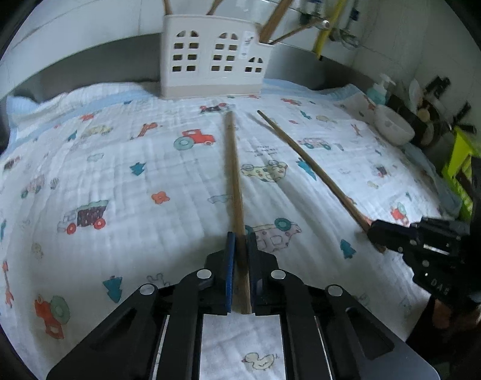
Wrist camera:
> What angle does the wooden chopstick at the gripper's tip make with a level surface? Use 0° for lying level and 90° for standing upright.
0°
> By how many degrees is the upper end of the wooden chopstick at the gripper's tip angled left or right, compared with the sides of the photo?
left by 4°
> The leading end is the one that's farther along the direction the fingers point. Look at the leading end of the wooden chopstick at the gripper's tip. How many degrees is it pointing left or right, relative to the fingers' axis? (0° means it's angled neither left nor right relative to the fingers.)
left by 5°
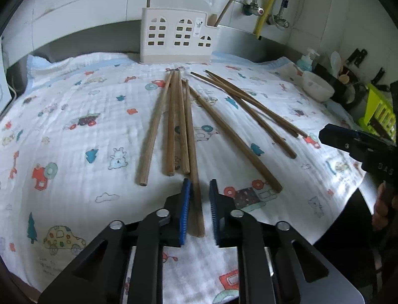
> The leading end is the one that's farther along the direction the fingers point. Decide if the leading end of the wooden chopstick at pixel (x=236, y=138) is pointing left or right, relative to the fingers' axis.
left
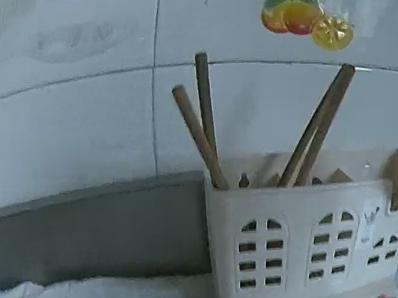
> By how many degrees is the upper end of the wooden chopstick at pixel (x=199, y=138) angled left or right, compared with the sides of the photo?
left by 25°
